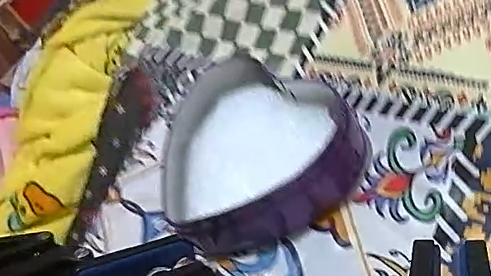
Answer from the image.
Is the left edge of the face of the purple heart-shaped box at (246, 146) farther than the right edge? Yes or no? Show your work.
Normal (right, down, forward): x=-0.43, y=-0.62, z=-0.65
Result: yes
